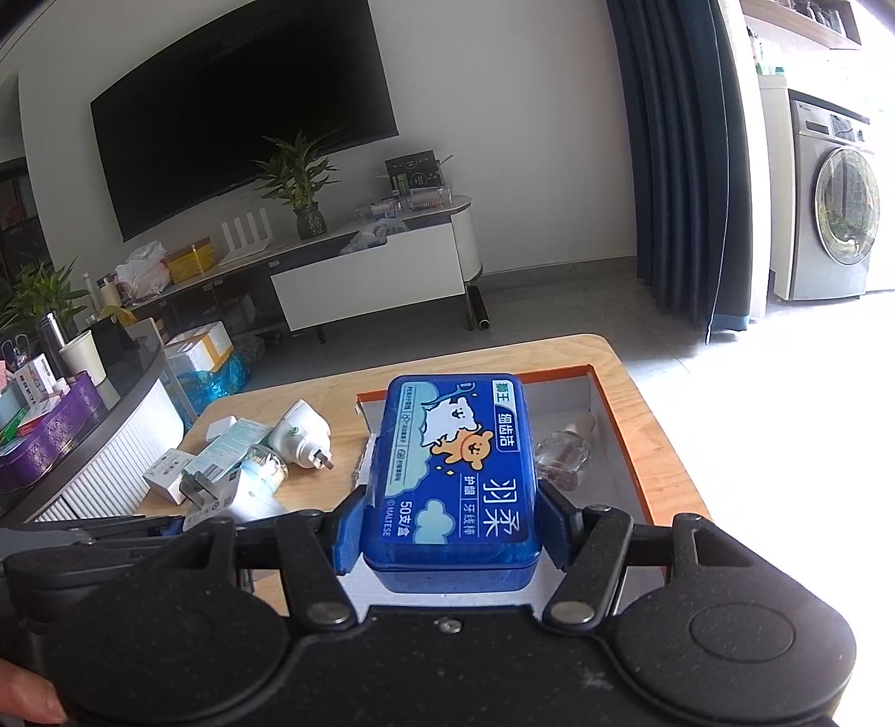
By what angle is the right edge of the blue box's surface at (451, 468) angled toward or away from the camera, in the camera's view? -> 4° toward
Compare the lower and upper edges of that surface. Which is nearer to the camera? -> lower
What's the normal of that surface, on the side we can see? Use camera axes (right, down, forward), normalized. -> (-0.07, -0.76, -0.65)
